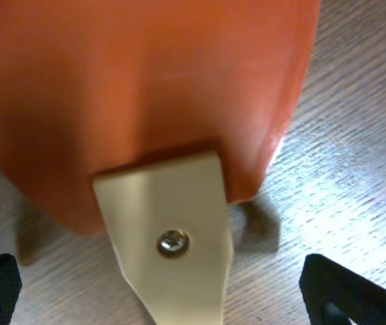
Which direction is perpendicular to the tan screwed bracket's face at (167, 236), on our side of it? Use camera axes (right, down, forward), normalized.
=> [0.19, 0.29, -0.94]
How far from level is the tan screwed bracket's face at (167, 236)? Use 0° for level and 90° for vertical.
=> 0°
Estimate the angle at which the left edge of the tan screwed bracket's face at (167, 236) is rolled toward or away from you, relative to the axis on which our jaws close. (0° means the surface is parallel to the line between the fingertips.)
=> toward me by 4°
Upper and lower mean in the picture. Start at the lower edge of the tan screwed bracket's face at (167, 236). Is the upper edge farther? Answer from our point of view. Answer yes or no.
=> no
